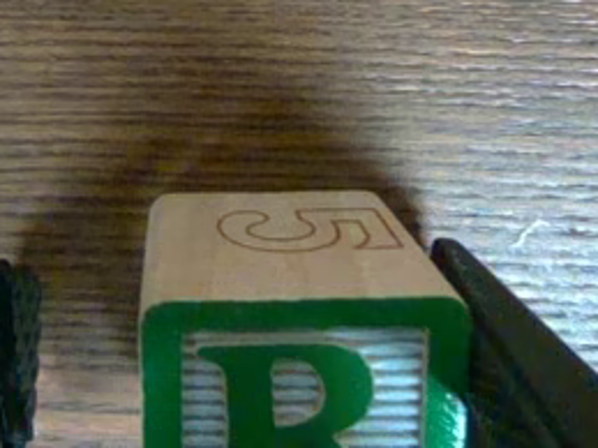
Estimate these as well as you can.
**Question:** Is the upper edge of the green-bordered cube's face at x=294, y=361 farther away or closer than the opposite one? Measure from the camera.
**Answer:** closer

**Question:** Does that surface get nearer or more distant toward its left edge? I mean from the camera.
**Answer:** nearer

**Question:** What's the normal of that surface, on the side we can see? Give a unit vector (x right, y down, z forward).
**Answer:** x=0.16, y=0.37, z=-0.92

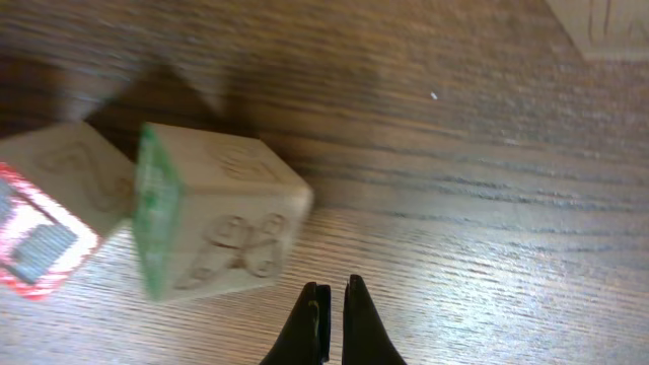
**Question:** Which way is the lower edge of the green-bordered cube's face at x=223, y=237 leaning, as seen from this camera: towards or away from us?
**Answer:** away

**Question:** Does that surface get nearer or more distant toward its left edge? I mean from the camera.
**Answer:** nearer

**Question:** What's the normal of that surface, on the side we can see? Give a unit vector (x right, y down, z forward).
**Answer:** x=0.53, y=0.42, z=-0.74

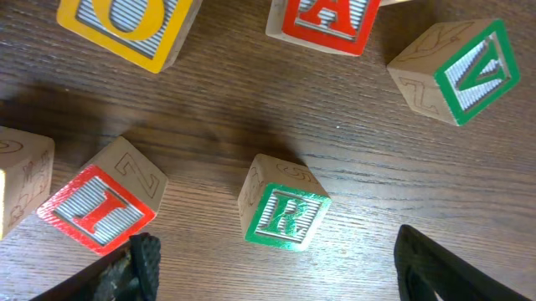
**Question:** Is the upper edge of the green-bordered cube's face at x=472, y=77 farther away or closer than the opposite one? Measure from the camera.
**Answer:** closer

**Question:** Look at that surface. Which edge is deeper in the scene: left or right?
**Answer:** right

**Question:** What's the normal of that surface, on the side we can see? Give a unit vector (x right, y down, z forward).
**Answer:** x=0.18, y=0.37, z=-0.91

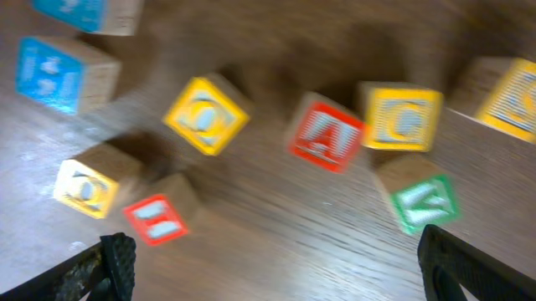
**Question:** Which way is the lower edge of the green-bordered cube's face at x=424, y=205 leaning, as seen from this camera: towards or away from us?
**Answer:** away

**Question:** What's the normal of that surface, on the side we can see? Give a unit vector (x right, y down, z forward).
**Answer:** x=-0.07, y=0.35, z=-0.93

